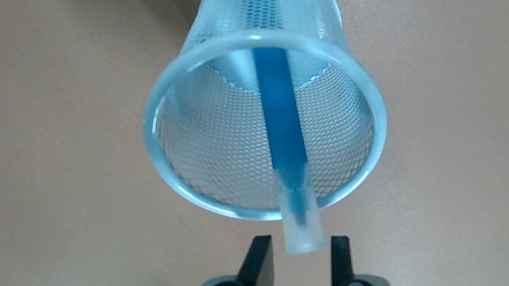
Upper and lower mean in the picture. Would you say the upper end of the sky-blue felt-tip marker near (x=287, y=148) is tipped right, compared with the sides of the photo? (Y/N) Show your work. Ends: upper (x=267, y=46); lower (x=308, y=252)
Result: N
